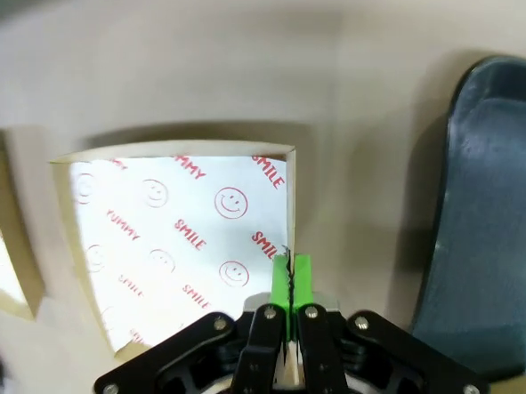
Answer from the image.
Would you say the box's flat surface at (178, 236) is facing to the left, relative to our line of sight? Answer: Yes
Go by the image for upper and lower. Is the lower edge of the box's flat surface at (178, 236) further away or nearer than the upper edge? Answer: Further away
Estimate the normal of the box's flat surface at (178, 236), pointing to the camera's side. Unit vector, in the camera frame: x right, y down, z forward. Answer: x=-0.17, y=0.32, z=-0.93
